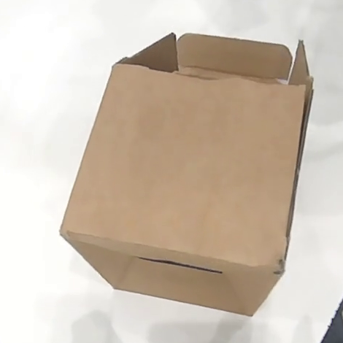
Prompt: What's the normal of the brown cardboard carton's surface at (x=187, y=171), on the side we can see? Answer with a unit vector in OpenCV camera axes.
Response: [-0.06, -0.55, -0.84]

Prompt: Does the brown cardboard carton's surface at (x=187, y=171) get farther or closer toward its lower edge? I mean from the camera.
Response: Closer

